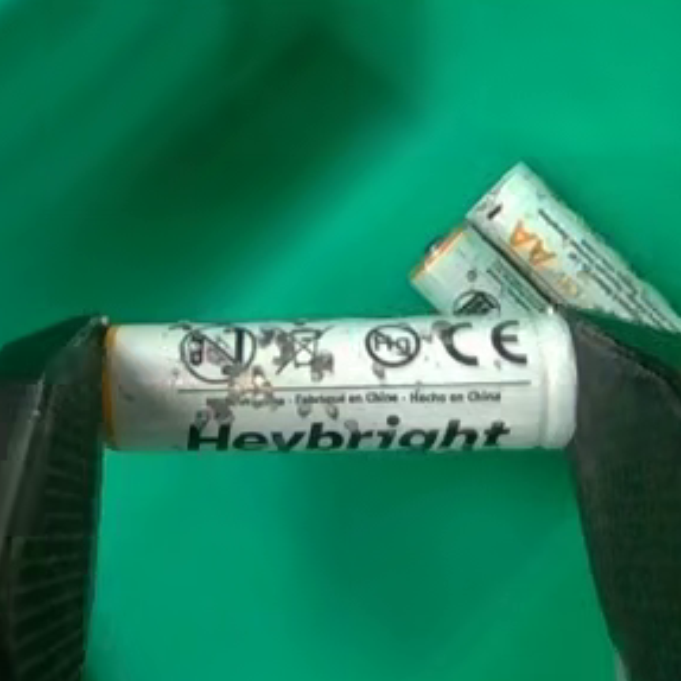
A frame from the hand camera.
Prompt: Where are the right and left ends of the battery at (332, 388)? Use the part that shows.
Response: (576, 384) and (104, 390)

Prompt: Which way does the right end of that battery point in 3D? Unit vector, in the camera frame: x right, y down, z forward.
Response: x=0.99, y=-0.02, z=0.10

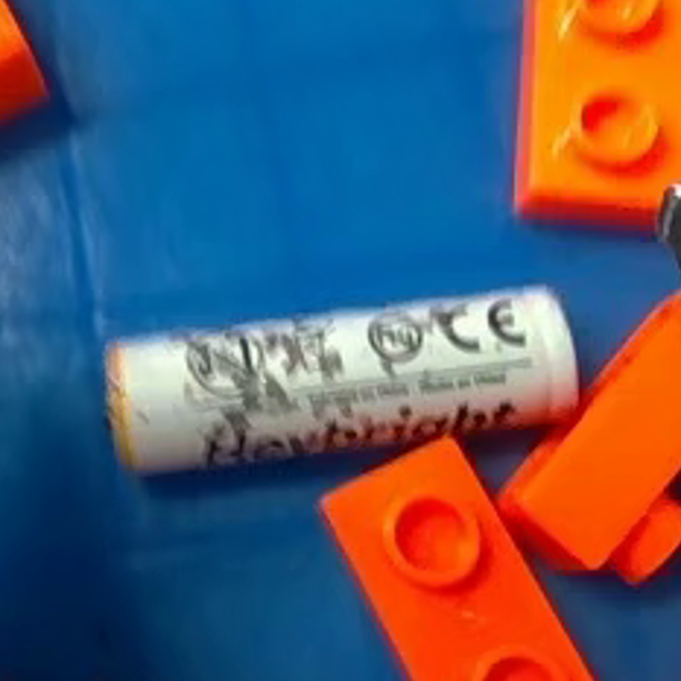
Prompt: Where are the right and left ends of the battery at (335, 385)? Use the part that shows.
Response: (573, 346) and (110, 422)

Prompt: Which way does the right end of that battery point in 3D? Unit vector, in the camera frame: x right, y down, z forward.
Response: x=0.98, y=-0.18, z=0.13

